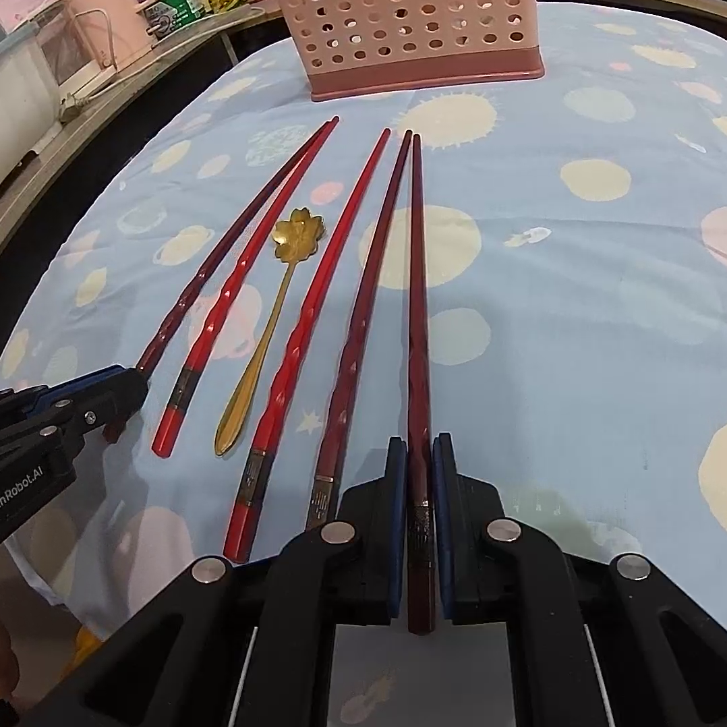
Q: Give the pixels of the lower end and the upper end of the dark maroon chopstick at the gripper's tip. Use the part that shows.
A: (421, 634) and (416, 134)
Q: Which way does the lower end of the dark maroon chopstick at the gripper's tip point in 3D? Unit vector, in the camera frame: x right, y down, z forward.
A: [-0.06, 0.86, -0.50]
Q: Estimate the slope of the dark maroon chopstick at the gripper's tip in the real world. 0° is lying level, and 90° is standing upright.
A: 1 degree.
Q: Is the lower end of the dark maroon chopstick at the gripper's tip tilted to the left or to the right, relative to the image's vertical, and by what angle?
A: 1 degree to the right.
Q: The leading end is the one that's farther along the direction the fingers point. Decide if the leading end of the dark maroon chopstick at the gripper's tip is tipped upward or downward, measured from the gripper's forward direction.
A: Upward.
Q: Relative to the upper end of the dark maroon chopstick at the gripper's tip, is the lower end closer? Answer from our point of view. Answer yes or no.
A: Yes.
